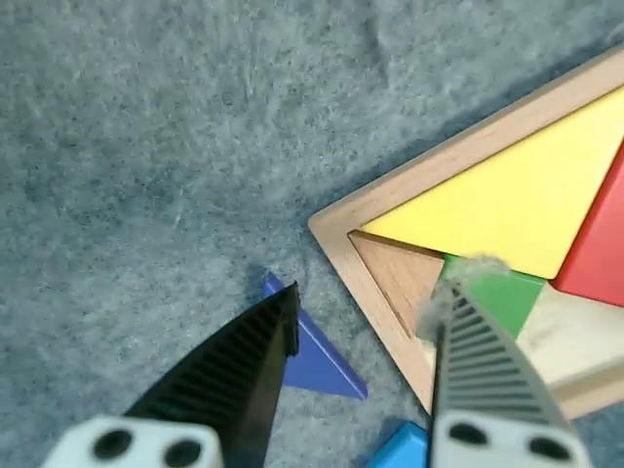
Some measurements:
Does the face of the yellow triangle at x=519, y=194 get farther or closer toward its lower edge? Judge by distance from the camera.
farther
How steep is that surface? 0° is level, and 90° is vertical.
2 deg
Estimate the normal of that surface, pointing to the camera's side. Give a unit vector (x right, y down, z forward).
[-0.07, 0.32, -0.94]
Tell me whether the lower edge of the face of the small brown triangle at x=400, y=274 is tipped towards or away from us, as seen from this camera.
away
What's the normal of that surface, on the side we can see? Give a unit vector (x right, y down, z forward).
[-0.09, 0.35, -0.93]
